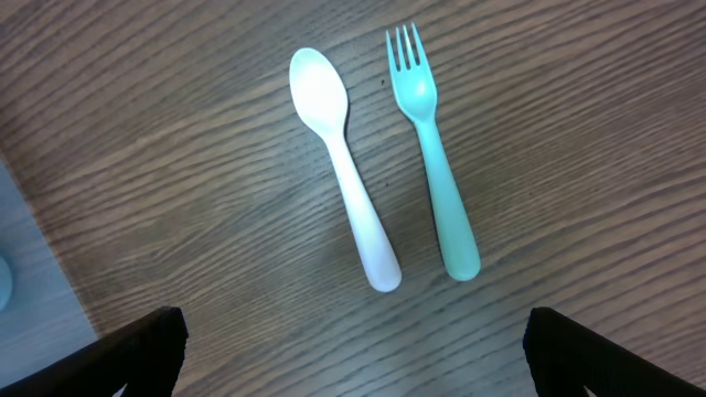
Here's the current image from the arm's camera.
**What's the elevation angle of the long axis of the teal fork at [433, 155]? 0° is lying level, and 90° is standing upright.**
1°

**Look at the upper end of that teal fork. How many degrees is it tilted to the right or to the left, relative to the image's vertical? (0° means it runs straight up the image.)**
left by 16°

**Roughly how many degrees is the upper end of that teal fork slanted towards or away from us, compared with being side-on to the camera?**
towards by 1°

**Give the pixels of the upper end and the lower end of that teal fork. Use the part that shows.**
[397, 27] and [468, 279]

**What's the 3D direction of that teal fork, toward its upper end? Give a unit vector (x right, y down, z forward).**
[-0.29, -0.96, -0.06]

